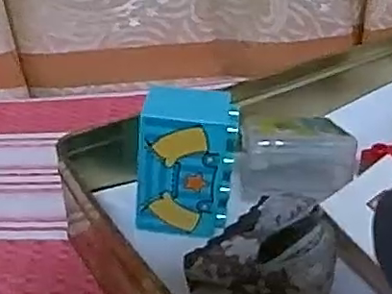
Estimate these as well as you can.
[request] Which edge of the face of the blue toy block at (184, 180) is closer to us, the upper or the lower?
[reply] Upper.
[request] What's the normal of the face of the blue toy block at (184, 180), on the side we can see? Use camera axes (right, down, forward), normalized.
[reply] x=-0.07, y=0.51, z=-0.86
